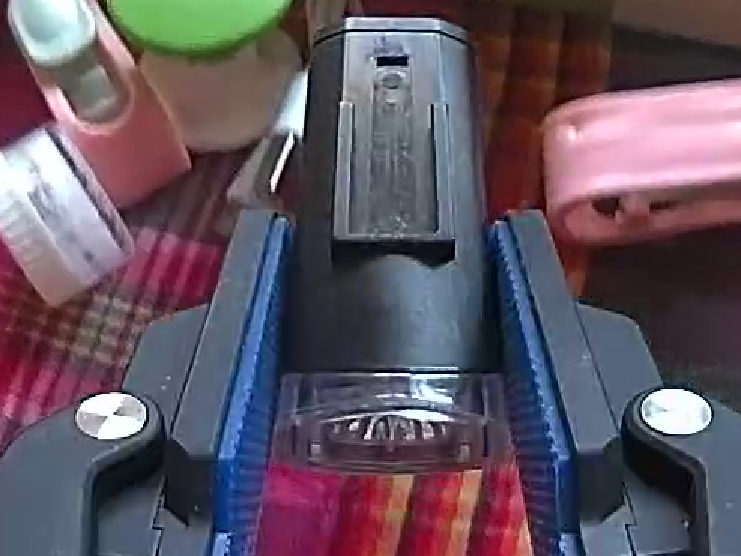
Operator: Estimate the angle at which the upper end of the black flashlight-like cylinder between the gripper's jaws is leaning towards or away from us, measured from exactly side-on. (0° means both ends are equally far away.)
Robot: 30° away from us
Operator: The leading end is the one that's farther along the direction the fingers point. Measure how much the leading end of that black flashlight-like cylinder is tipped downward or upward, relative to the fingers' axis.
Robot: 32° upward
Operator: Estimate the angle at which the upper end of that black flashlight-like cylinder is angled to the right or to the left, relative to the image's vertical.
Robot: 1° to the left
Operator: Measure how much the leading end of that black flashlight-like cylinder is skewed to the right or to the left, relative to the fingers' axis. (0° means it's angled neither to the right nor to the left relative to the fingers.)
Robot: 1° to the left
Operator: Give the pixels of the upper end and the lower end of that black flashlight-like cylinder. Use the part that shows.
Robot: [386, 17] and [397, 471]
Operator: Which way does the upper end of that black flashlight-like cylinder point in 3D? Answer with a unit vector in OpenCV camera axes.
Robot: x=-0.01, y=-0.90, z=0.44
